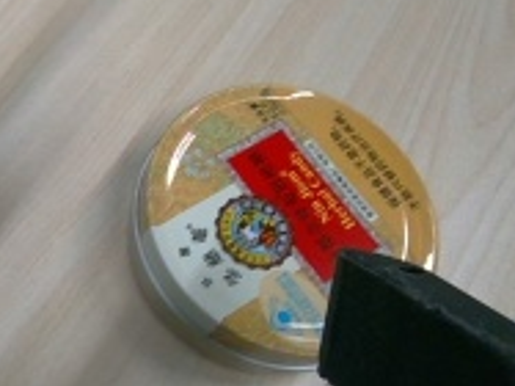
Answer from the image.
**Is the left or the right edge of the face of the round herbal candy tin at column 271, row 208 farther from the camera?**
Right.

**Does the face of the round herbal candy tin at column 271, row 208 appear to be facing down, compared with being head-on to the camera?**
Nope.

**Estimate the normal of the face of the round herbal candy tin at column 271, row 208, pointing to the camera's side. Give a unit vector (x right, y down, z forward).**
(0.37, -0.44, -0.82)

